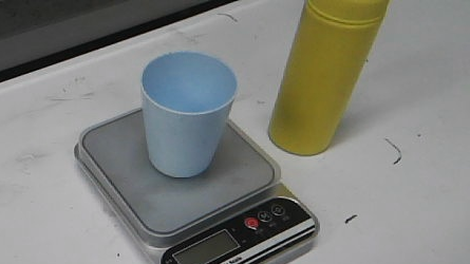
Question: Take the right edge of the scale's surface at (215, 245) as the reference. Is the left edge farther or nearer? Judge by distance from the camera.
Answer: nearer

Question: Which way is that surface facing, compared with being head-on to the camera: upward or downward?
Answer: upward

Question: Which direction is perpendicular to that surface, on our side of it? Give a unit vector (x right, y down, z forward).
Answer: (0.22, -0.68, -0.70)

